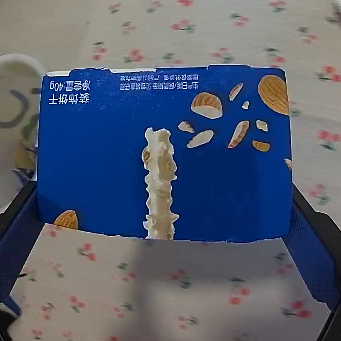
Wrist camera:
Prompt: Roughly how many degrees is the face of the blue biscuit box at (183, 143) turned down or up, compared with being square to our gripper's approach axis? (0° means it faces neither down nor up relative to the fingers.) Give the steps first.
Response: Normal (right, down, forward): (-0.11, 0.02, -0.99)
Fingers: (-0.03, -0.47, 0.88)
Result: 27 deg up

